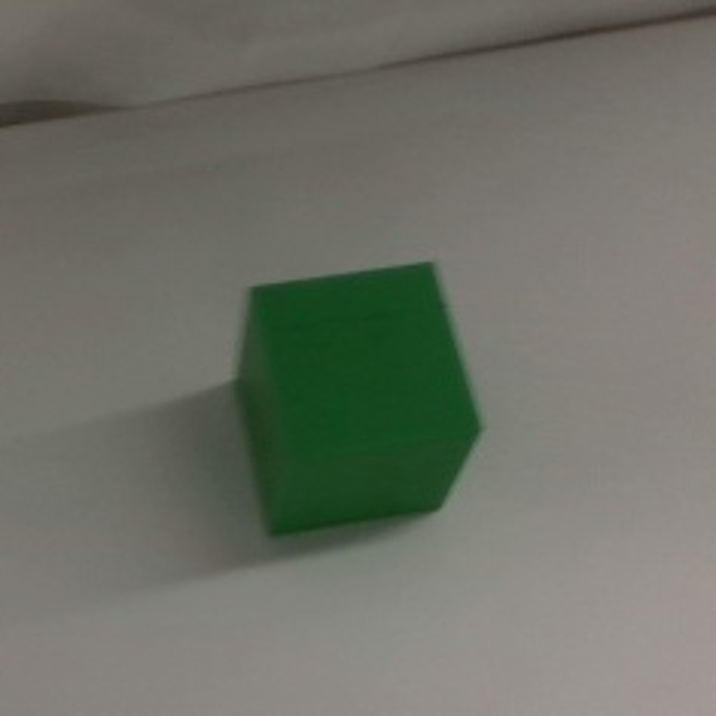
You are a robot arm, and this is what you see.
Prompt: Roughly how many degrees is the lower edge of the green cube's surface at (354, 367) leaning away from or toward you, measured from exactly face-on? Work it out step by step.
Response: Normal (right, down, forward): (0.08, -0.45, -0.89)
Result: 26° toward

